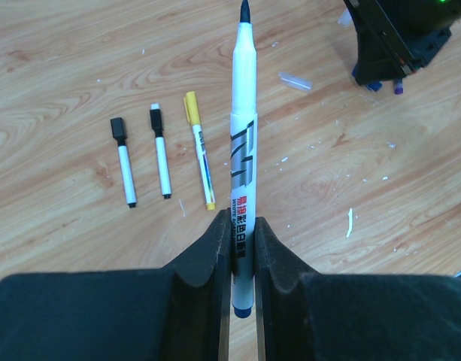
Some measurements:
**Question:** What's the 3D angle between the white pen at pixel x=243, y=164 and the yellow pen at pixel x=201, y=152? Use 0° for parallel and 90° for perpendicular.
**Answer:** 32°

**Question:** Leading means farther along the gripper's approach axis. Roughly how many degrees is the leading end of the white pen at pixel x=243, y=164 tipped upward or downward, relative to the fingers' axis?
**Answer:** upward by 61°

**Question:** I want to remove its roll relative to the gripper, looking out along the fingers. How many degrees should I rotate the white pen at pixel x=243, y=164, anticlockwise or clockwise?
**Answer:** turn it clockwise by 1°

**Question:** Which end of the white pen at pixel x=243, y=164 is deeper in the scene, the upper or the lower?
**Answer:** the lower end

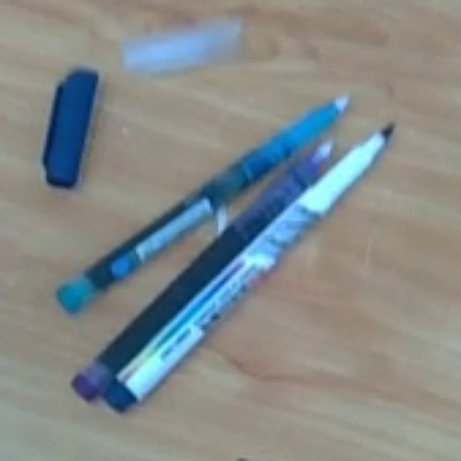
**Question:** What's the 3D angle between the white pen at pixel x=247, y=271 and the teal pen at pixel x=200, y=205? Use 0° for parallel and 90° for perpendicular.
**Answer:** 9°

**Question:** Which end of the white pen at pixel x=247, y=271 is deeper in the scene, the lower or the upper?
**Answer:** the upper end

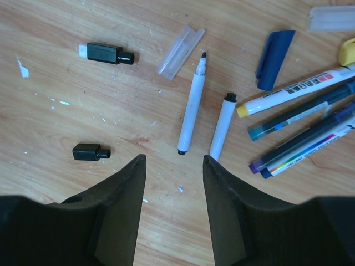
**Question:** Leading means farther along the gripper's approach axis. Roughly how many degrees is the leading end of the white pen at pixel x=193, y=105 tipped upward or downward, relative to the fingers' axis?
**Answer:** upward by 65°

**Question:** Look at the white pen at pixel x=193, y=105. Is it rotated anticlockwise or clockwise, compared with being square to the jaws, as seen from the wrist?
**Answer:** clockwise

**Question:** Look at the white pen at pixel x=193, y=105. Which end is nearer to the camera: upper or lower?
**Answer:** the upper end

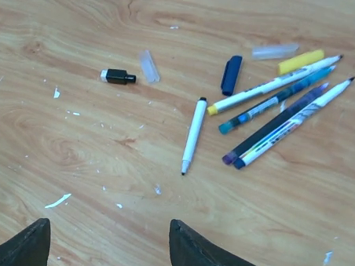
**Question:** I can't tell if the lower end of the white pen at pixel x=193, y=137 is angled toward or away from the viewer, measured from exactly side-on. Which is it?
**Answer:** toward the viewer

